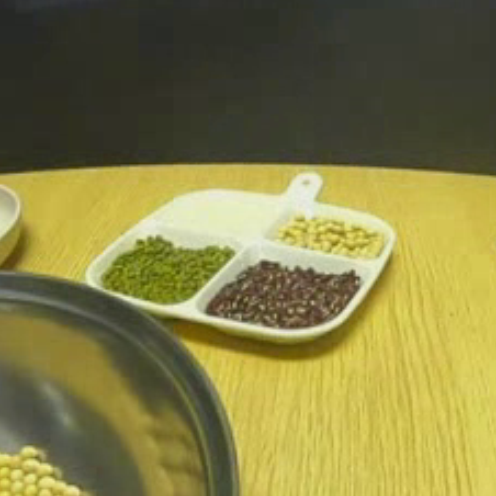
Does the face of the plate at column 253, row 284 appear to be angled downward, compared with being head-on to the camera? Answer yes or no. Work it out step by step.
Normal (right, down, forward): [-0.05, -0.86, -0.51]
Result: No.

